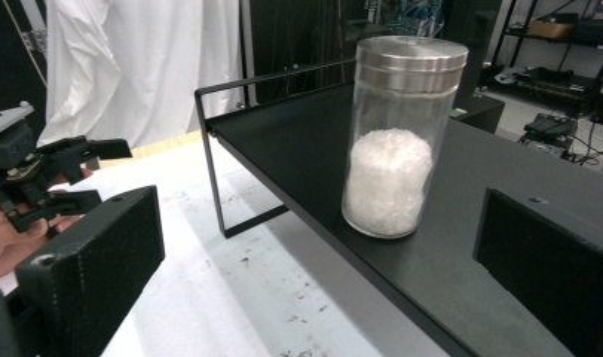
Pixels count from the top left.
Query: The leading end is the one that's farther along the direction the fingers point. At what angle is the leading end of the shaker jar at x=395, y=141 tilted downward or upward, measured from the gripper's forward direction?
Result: 74° down
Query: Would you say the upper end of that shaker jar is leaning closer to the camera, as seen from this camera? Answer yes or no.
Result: yes
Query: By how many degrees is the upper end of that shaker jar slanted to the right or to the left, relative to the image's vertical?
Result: 10° right
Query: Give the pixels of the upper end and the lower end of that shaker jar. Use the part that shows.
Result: x=413, y=37 and x=378, y=237
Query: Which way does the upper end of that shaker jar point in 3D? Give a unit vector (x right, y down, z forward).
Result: x=0.00, y=-0.84, z=-0.54
